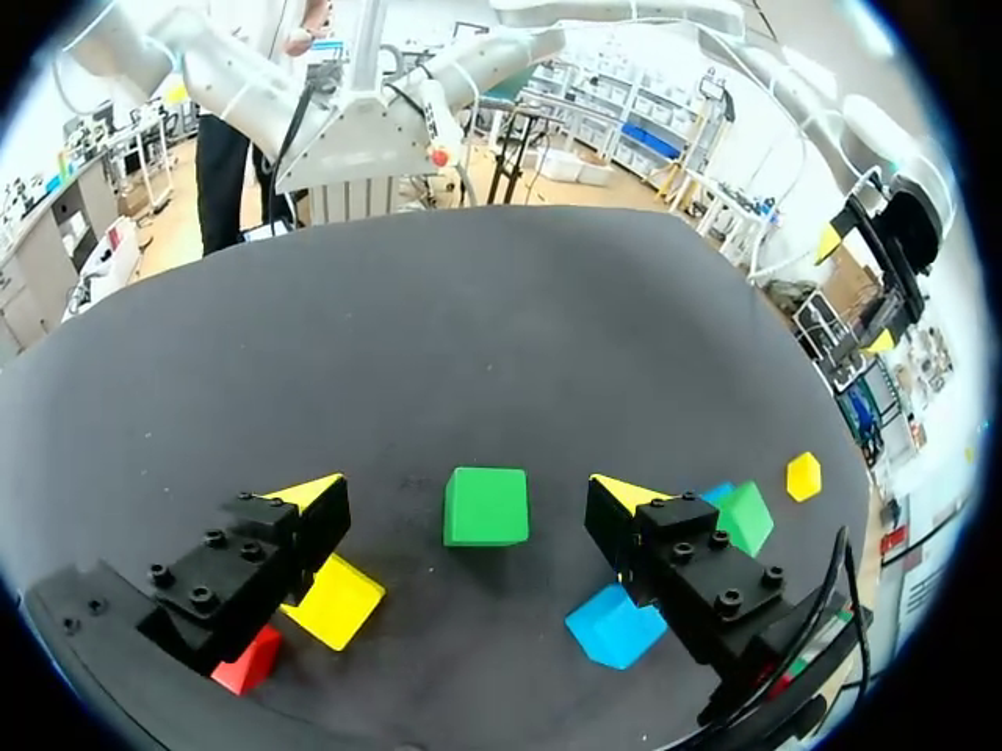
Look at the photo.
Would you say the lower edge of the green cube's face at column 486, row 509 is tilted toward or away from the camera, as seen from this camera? toward the camera
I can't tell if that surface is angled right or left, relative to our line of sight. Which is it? right
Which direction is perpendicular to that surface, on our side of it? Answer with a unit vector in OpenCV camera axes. (0.26, -0.55, -0.79)
